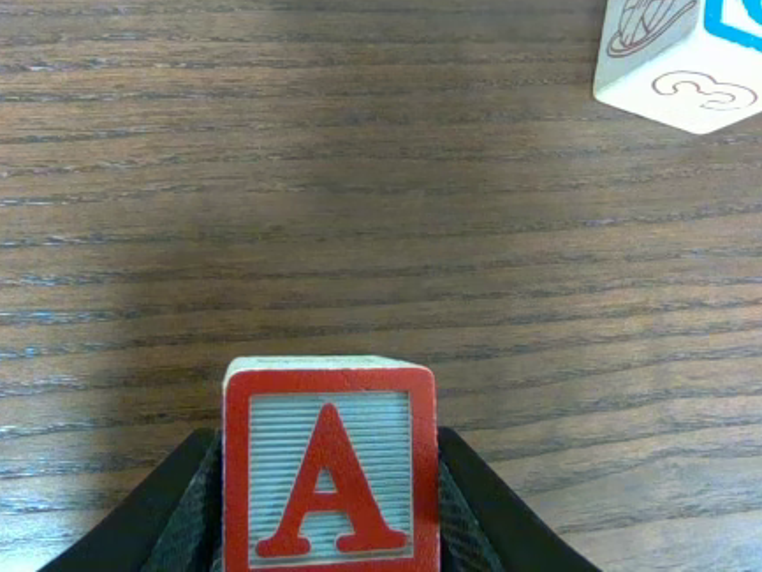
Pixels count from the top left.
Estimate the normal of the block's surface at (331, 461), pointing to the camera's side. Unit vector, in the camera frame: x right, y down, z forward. [0.25, -0.09, -0.96]
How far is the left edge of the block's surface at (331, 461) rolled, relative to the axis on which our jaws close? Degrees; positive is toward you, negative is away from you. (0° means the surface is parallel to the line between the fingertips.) 8
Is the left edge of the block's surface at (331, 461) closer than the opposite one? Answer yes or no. Yes.
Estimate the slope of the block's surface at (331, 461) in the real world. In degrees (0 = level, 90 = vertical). 2°.
